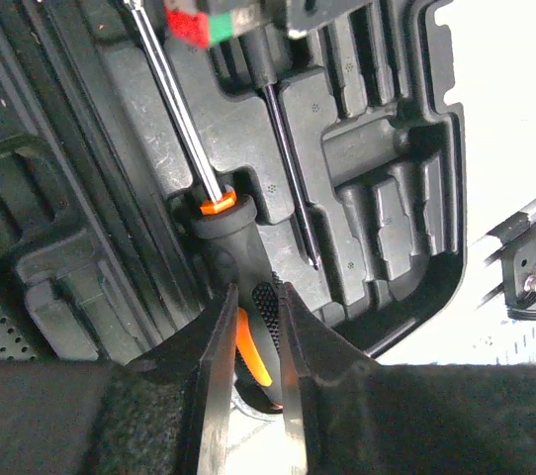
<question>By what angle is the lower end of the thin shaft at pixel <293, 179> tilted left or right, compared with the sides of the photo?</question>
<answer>Right by 14 deg</answer>
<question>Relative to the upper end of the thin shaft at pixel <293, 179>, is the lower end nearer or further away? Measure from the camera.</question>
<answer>Further away</answer>
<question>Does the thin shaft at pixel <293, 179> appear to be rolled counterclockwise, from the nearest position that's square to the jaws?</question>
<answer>Yes</answer>
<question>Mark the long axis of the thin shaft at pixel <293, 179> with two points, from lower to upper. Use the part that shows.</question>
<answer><316, 268> and <269, 84></answer>
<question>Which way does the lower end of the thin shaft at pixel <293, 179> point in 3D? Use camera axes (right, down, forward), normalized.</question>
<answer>x=0.27, y=0.83, z=0.49</answer>
